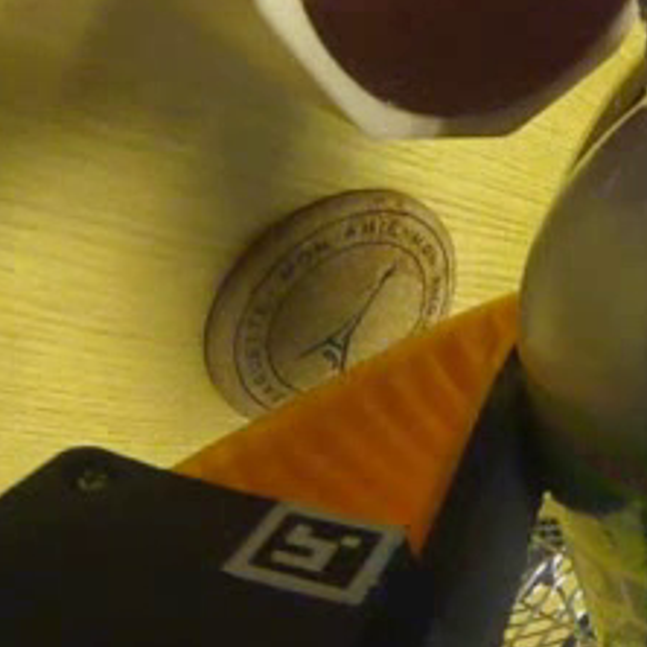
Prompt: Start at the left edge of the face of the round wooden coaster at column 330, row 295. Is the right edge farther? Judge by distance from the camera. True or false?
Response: true

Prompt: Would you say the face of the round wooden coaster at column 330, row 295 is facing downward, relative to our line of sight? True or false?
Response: true

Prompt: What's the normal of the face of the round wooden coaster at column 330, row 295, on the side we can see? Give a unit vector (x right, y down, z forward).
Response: (0.64, 0.47, -0.61)

